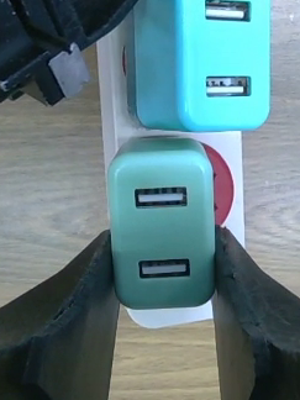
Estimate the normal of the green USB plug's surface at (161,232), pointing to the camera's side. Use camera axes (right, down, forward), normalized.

(0.00, 0.19, -0.98)

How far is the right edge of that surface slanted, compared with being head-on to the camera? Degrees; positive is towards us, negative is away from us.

-1

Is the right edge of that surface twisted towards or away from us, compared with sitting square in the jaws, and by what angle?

4 degrees away

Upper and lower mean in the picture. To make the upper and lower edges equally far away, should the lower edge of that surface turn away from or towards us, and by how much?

turn it 15 degrees towards us

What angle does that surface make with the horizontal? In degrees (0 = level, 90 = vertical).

8 degrees

